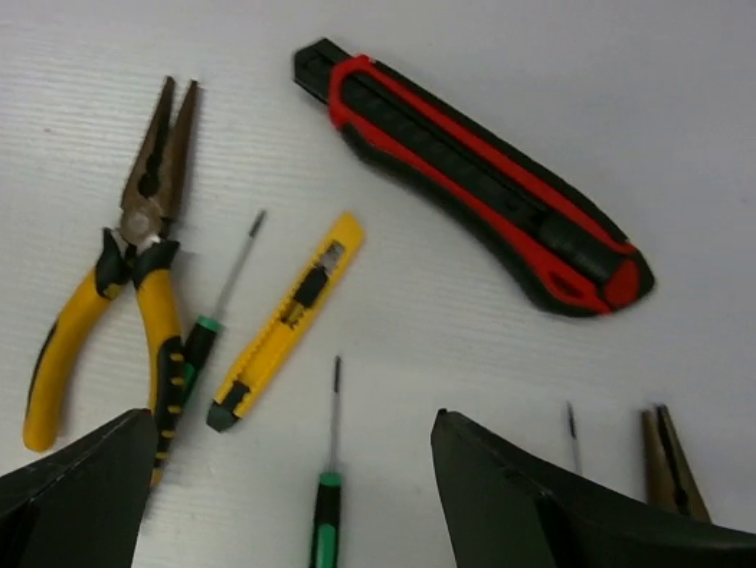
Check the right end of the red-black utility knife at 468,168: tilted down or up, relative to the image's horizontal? Down.
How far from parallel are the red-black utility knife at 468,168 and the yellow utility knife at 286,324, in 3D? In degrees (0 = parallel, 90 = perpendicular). 88 degrees.
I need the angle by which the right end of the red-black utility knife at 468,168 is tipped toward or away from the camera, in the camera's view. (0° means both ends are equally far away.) Away from the camera by 3 degrees.
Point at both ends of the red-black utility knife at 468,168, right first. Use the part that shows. 644,297 and 299,46
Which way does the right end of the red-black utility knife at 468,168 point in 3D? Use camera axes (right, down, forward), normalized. (0.80, 0.59, 0.05)
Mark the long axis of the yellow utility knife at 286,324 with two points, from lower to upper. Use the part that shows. 215,429 and 359,219
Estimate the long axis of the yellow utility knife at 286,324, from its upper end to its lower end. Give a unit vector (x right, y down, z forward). (-0.56, 0.82, -0.09)
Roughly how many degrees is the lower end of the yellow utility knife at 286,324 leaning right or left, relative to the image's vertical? Left by 34 degrees.
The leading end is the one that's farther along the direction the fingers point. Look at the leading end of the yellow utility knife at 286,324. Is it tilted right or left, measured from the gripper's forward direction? Right.
